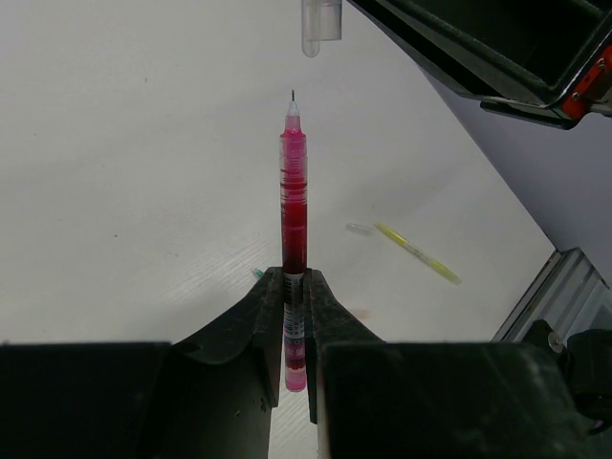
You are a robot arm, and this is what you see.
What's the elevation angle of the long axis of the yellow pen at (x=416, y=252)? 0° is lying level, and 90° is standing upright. 0 degrees
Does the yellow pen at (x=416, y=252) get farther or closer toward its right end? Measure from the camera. farther
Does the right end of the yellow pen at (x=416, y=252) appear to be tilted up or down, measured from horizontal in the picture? down
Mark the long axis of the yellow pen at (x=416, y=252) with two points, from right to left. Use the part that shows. (x=460, y=283) and (x=375, y=222)
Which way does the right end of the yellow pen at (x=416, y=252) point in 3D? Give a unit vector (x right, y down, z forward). (0.82, 0.55, 0.17)
